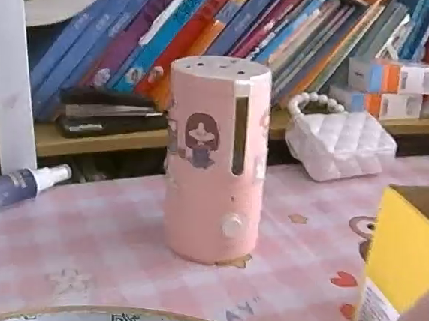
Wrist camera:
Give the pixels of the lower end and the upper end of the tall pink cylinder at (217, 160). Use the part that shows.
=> (212, 265) and (220, 56)
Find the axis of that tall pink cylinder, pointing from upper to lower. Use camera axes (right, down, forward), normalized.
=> [-0.04, 0.93, 0.37]
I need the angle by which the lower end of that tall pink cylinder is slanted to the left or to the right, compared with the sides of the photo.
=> Left by 2 deg
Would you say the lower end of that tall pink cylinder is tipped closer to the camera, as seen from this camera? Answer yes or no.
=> No
